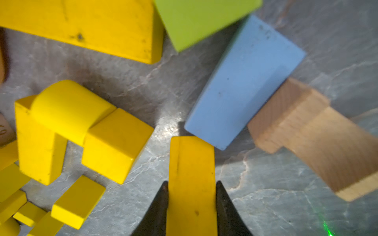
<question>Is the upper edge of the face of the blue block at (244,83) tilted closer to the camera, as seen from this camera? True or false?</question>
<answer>true</answer>
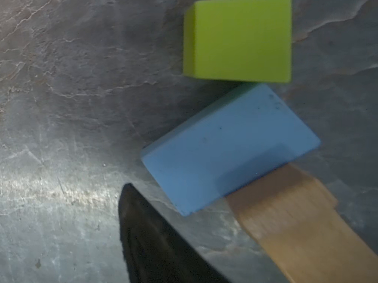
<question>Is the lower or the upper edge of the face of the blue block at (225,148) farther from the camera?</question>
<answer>lower</answer>
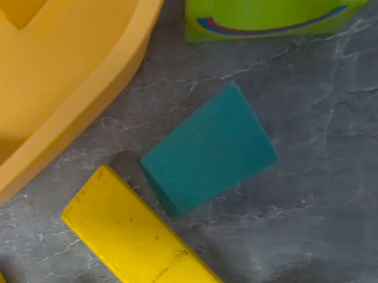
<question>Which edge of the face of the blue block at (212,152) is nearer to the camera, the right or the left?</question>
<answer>right</answer>
